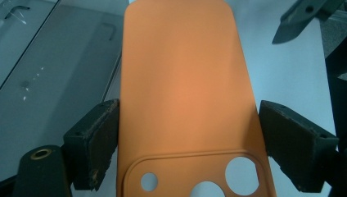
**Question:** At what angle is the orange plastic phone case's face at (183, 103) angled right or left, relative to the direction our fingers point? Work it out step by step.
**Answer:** Normal (right, down, forward): (0.02, -0.36, -0.93)
Fingers: (0.00, -0.30, 0.95)
Result: right by 2 degrees

